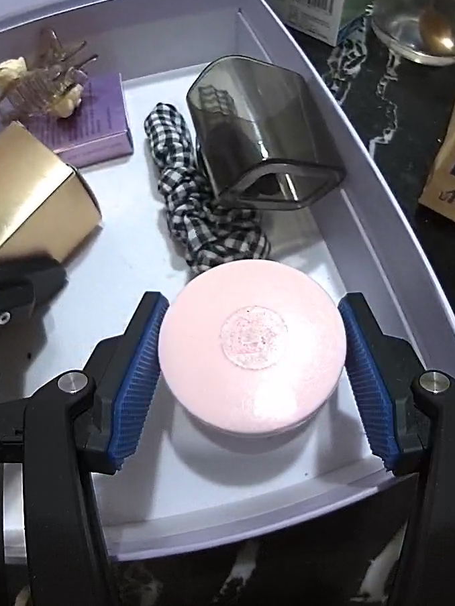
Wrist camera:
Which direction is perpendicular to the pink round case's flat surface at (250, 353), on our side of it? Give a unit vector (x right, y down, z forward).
[-0.07, -0.39, -0.92]
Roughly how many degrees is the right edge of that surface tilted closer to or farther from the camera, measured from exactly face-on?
2 degrees closer
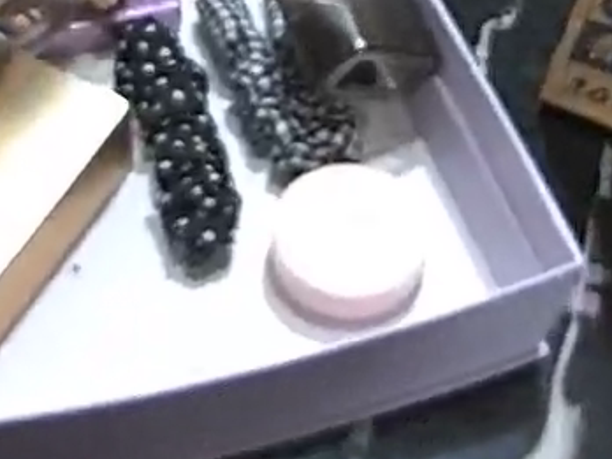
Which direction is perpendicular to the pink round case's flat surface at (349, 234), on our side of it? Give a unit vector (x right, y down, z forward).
[0.04, -0.48, -0.87]
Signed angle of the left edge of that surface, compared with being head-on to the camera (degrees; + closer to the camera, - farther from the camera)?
4
